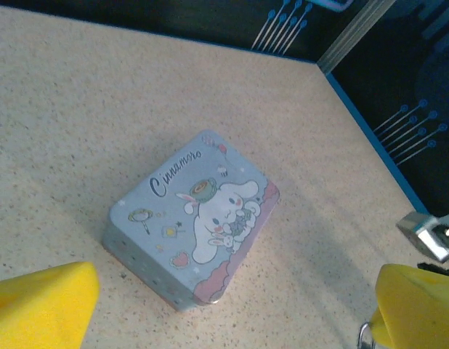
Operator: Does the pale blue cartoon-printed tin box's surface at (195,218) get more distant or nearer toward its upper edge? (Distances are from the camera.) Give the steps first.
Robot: Normal (right, down, forward): (0.44, -0.51, -0.74)
Result: More distant.
